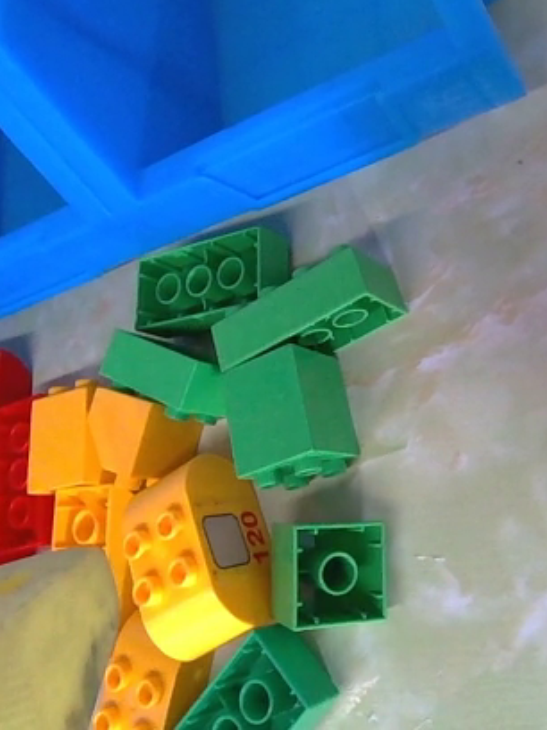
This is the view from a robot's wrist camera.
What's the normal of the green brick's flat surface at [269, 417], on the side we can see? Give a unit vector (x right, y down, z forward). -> x=-0.59, y=-0.16, z=-0.79
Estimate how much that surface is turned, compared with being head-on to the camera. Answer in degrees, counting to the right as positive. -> -37
